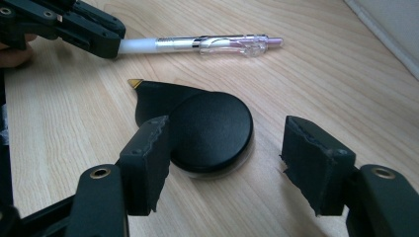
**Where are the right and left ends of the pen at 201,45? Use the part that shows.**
282,44 and 118,46

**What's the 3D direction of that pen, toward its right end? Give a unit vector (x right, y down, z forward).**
[0.98, 0.06, -0.21]

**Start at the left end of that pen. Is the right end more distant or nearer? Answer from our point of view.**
Nearer.

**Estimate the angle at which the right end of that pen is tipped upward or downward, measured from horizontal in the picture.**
1 deg up.

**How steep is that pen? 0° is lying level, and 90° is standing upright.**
3 deg.

